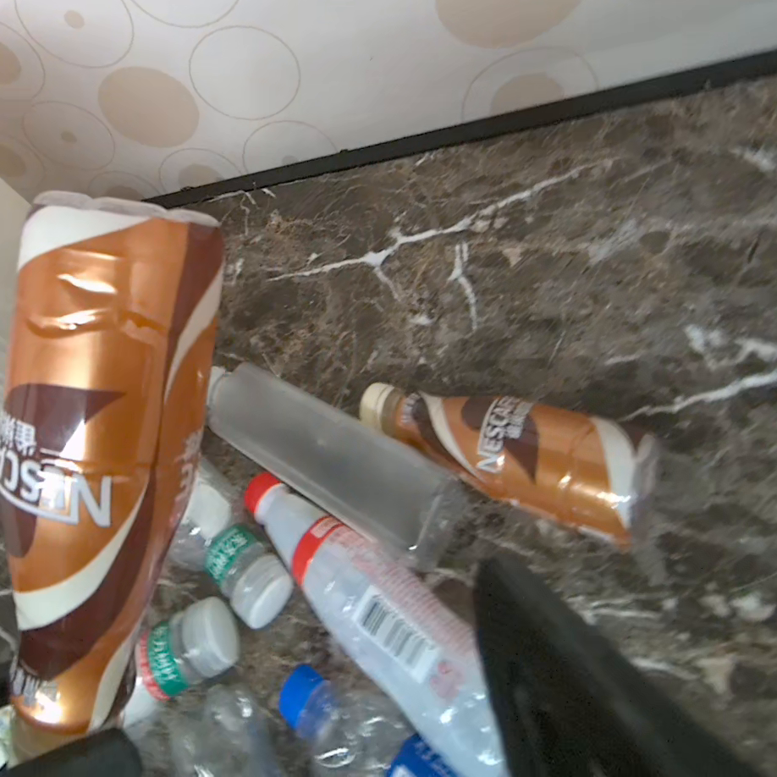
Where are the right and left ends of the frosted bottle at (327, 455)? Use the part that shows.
(461, 541) and (211, 380)
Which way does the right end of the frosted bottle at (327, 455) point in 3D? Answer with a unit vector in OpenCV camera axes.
(0.84, 0.39, -0.37)
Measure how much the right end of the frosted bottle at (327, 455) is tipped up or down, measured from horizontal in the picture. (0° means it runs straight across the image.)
down by 33 degrees
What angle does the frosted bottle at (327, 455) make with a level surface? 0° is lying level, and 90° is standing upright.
0 degrees
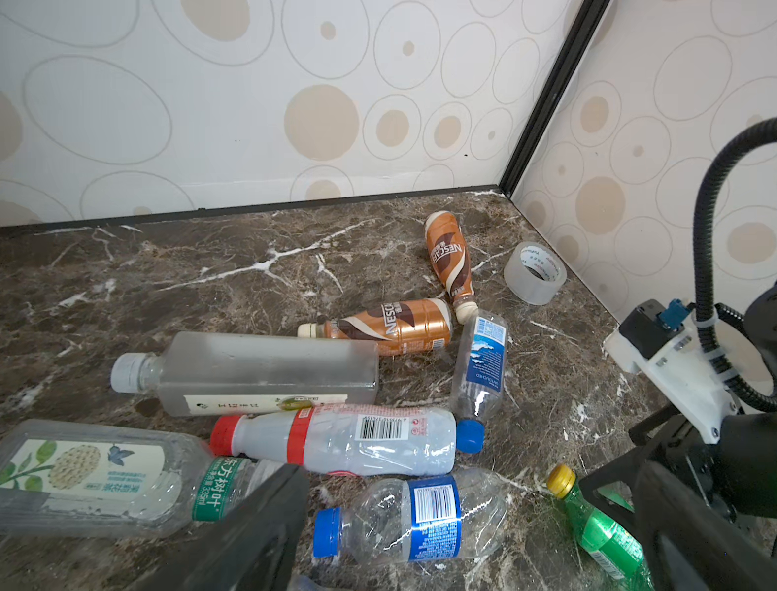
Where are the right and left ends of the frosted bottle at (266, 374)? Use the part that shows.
(378, 374) and (110, 375)
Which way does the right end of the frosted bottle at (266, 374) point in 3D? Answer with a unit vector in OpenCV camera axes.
(0.98, 0.08, 0.15)
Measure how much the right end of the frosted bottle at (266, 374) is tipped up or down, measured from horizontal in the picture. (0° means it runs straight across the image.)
0 degrees
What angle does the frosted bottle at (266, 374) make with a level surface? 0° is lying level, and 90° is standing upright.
0 degrees
